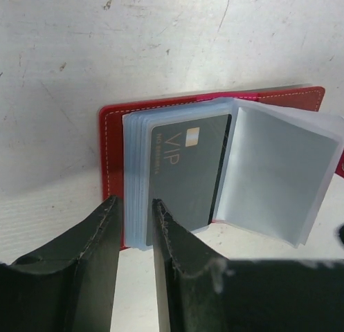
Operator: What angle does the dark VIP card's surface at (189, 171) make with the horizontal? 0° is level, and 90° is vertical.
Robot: 2 degrees
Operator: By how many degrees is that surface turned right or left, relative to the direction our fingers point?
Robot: 29 degrees right
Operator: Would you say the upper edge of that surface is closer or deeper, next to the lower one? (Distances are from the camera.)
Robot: closer
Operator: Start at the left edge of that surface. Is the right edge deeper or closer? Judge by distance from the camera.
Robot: deeper
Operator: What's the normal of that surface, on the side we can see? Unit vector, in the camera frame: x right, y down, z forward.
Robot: [0.52, 0.45, -0.73]
